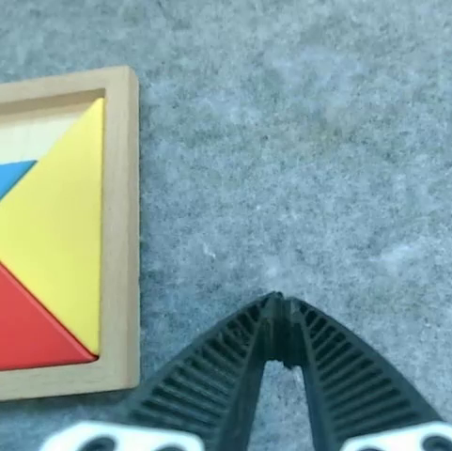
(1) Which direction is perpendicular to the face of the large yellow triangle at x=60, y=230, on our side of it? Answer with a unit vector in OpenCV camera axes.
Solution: [-0.25, -0.24, -0.94]
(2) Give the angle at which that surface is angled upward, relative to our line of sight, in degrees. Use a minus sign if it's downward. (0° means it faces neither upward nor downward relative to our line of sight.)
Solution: 16
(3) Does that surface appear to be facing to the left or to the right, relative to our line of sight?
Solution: to the left
